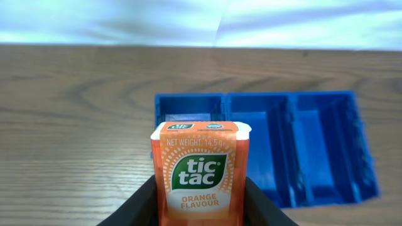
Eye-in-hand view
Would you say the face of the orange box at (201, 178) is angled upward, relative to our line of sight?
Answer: Nope.
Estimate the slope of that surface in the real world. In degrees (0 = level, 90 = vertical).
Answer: 27 deg.
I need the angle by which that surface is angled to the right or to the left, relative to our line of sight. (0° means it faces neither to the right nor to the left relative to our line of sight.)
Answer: 0 deg.
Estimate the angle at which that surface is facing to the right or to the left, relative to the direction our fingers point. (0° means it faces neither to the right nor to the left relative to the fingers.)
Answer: To the right by 2 deg.
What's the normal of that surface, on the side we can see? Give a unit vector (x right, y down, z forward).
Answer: [-0.01, 0.17, -0.98]
